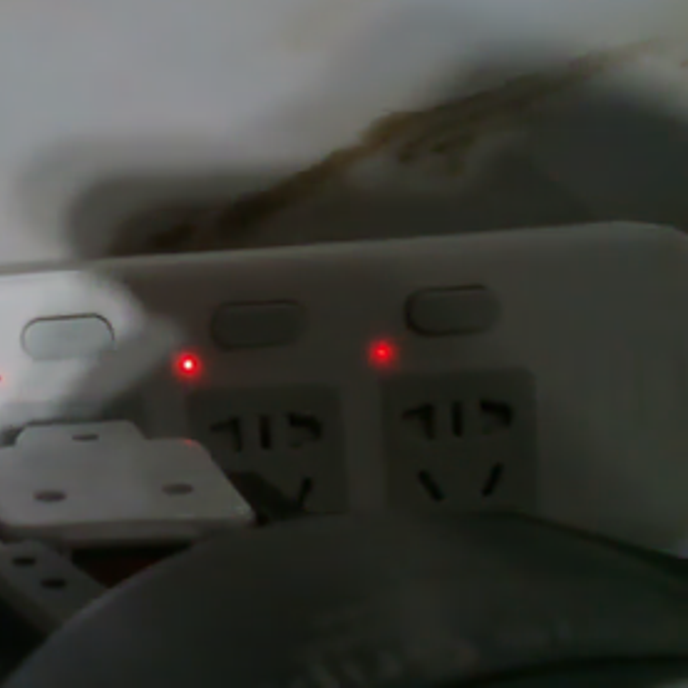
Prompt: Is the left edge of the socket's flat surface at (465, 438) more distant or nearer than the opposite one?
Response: nearer

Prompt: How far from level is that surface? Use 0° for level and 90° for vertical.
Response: 1°

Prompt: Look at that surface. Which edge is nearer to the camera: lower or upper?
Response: upper

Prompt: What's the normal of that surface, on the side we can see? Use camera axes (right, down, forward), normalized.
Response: (0.37, 0.10, -0.92)

